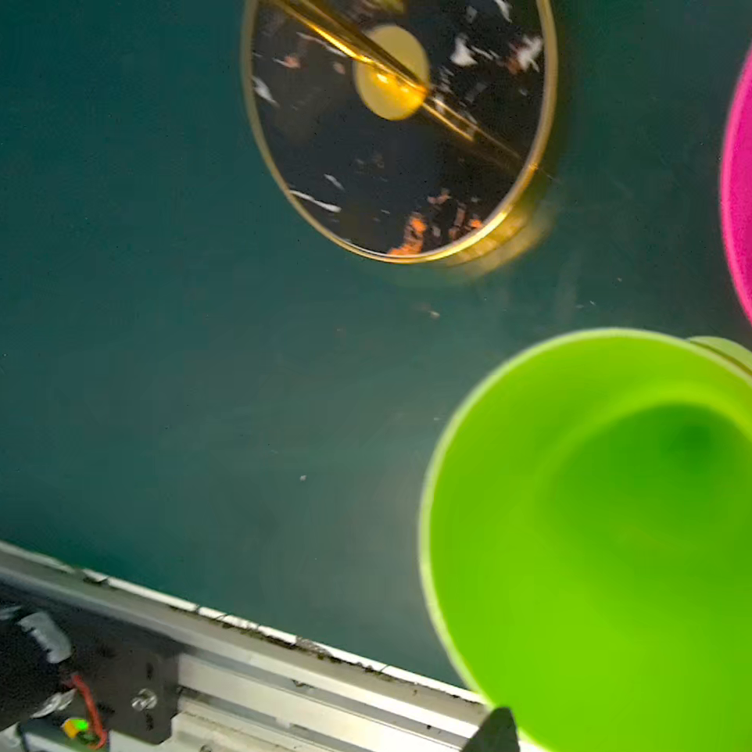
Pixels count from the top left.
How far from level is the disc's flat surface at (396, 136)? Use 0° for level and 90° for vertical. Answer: 1°
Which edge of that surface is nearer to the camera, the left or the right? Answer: Right
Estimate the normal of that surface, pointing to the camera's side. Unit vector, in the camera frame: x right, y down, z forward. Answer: (-0.61, 0.08, -0.79)
